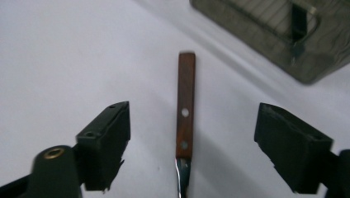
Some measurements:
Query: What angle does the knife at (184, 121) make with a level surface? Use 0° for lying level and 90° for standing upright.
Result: 1°.
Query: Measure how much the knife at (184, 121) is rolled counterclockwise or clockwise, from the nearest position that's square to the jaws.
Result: CW by 3°.
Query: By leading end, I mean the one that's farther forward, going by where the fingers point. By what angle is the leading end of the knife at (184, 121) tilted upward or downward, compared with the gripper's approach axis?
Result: Up by 55°.
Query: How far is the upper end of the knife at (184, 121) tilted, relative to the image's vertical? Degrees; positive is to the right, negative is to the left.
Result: 1
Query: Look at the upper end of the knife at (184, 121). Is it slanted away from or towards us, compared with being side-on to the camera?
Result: Away.
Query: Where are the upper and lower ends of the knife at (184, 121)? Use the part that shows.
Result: (186, 52) and (182, 197)
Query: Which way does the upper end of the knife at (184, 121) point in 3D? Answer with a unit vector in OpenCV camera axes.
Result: x=0.04, y=-0.95, z=0.30
